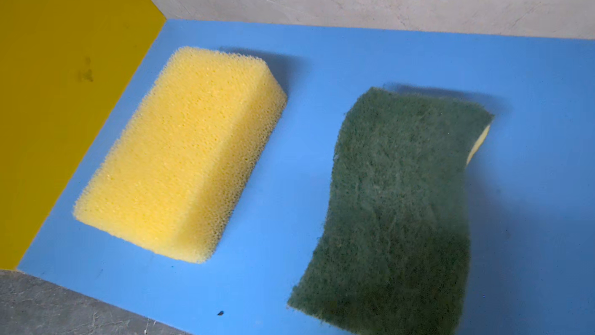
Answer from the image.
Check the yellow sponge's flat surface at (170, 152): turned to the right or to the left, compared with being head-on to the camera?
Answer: Left.
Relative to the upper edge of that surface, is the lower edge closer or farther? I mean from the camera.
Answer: Closer.
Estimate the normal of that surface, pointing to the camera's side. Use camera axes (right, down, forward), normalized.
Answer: x=-0.42, y=-0.47, z=-0.78
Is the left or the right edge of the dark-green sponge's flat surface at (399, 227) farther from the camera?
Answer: Left.
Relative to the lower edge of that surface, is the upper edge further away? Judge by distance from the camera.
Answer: Yes.
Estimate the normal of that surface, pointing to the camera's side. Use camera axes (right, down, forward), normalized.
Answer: x=-0.44, y=-0.45, z=-0.78
